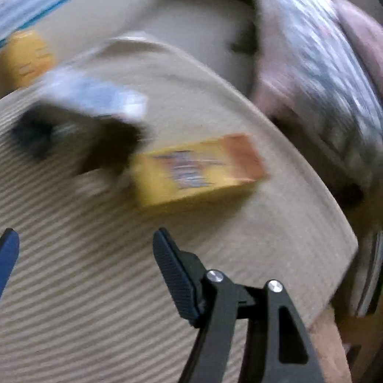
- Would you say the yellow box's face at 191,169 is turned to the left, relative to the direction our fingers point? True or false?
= true
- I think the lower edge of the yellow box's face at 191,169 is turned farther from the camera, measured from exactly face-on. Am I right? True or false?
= false
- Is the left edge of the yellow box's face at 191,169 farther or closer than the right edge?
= closer
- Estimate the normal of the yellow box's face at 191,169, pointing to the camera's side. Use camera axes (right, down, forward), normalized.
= x=0.18, y=-0.39, z=-0.90
